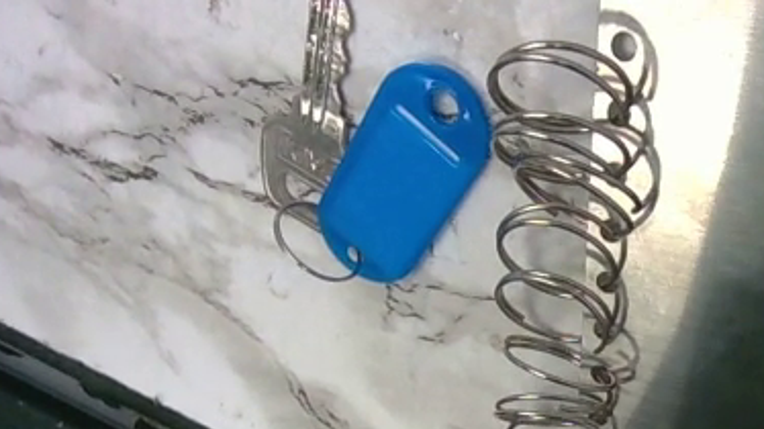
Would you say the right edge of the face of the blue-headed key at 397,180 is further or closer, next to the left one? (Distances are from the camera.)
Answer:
Closer.
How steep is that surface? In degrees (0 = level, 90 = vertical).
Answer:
5°.
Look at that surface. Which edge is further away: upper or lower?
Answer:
Lower.
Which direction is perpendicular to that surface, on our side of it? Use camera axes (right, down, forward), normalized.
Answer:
(-0.49, 0.32, -0.81)
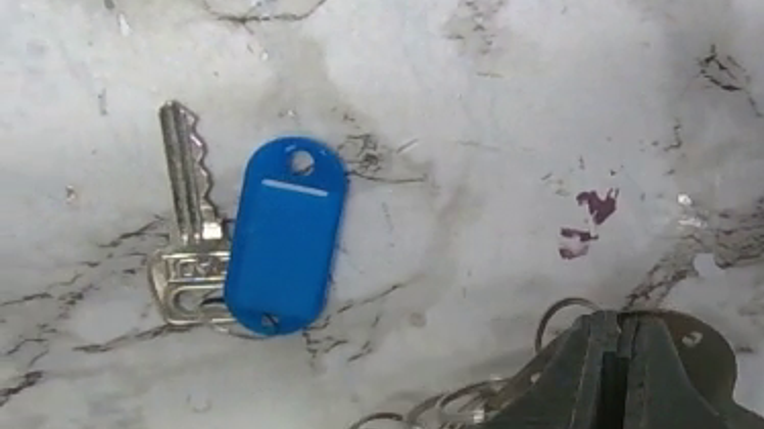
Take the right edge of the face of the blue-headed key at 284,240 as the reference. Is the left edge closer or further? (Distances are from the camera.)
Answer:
Further.
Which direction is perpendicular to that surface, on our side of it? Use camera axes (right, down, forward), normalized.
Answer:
(-0.08, 0.18, -0.98)
